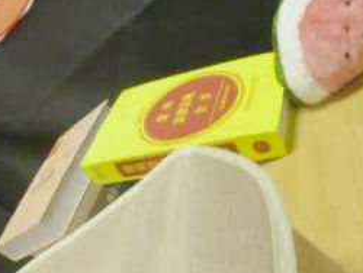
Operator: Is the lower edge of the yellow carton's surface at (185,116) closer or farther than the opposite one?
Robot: Closer
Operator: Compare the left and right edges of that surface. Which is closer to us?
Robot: Right
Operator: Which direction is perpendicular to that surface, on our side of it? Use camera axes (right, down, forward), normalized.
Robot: [-0.47, -0.67, -0.58]
